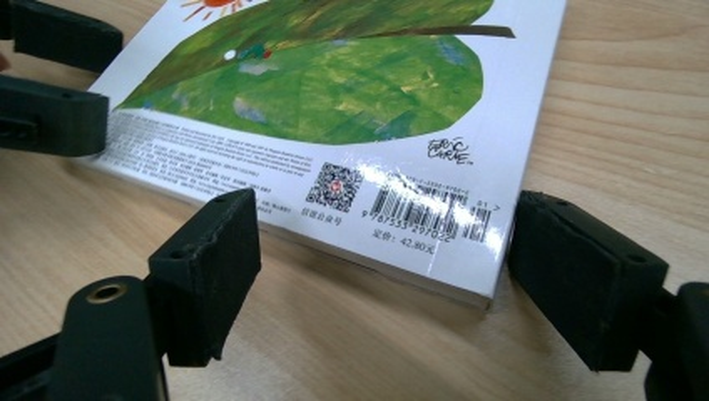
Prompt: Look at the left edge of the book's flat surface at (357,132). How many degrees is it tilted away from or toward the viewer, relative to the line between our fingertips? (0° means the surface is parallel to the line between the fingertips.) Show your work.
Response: Normal (right, down, forward): x=-0.19, y=-0.44, z=-0.88
Line between the fingertips: x=1.00, y=0.01, z=0.01
Result: 12 degrees away

